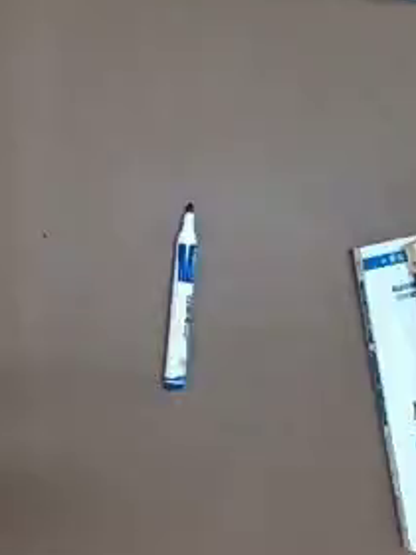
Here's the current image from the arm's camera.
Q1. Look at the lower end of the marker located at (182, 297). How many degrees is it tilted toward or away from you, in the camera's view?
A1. 2 degrees toward me

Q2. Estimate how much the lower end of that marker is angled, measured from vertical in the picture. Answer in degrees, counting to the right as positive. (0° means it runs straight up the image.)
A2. -5

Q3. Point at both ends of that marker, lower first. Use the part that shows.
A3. (173, 390) and (190, 203)

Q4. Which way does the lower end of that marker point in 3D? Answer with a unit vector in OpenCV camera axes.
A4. x=-0.08, y=0.99, z=-0.06

